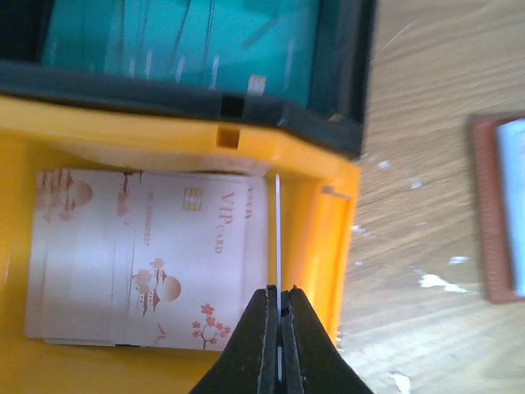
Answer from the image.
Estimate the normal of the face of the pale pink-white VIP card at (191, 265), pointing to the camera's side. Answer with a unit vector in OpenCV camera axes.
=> x=0.00, y=0.00, z=-1.00
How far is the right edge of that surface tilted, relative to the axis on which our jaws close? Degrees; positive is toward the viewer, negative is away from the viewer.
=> -3
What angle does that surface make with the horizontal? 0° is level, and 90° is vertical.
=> 2°
